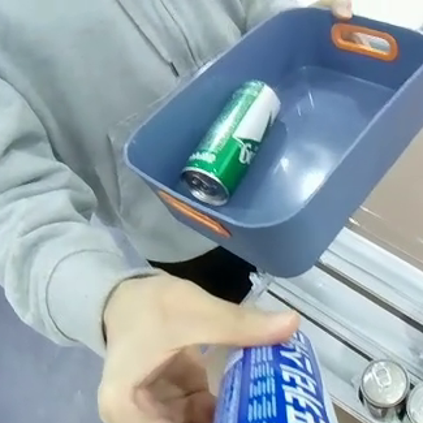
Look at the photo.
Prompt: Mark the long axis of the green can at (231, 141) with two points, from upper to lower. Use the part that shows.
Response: (266, 84) and (198, 199)

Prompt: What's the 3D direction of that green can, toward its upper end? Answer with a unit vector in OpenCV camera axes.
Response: x=0.43, y=-0.82, z=0.38

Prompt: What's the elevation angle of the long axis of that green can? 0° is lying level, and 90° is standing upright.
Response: 1 degree

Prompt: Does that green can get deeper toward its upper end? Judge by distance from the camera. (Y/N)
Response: Y

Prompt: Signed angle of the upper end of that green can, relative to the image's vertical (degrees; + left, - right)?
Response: -31

